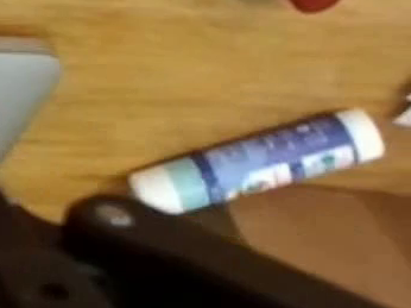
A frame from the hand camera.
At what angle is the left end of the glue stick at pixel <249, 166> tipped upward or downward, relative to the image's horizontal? down by 15°
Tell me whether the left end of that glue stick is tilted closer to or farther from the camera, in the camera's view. closer
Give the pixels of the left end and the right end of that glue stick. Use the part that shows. <132, 197> and <381, 131>
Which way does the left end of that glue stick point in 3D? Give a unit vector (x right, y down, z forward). [-0.93, 0.32, -0.17]
